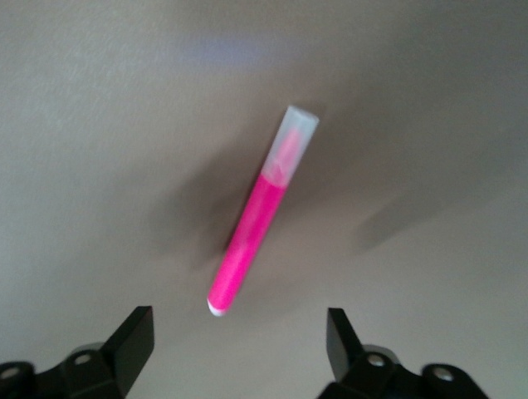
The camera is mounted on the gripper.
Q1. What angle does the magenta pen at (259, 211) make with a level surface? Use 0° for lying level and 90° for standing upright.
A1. 1 degree.

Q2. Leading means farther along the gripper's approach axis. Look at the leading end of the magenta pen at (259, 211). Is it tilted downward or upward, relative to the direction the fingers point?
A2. Down.

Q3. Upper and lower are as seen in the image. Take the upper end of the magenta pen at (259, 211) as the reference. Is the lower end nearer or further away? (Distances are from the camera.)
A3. Further away.

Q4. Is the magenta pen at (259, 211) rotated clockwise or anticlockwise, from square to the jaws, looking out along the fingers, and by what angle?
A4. 24 degrees clockwise.

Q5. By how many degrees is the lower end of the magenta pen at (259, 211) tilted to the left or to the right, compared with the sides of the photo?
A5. 25 degrees left.

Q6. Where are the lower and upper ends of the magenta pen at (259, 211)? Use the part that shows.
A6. (212, 314) and (305, 111)

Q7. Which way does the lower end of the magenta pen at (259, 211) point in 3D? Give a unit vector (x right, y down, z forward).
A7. x=-0.38, y=0.83, z=0.40

